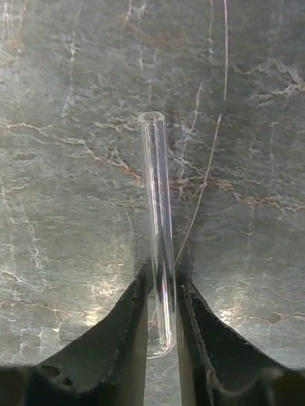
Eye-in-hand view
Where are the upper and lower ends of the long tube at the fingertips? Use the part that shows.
(152, 111) and (169, 355)
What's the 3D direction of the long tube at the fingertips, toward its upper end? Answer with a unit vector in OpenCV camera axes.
x=-0.06, y=-0.84, z=-0.54
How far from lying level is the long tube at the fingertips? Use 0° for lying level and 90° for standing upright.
1 degree.
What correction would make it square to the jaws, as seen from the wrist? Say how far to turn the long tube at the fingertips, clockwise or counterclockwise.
Turn it 3 degrees clockwise.
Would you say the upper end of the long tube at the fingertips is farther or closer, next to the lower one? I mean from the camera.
Closer.
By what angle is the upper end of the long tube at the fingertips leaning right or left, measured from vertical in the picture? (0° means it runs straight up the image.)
4 degrees left.
